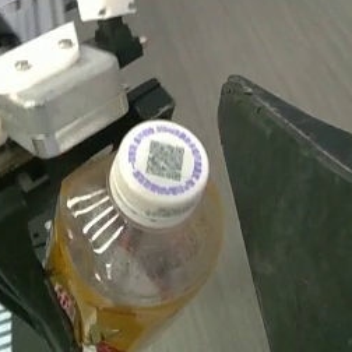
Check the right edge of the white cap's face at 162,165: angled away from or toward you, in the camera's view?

away

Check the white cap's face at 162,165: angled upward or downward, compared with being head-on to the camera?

up

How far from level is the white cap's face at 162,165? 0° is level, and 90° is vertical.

30°

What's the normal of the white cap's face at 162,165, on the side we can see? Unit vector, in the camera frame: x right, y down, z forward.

[0.17, -0.36, -0.92]

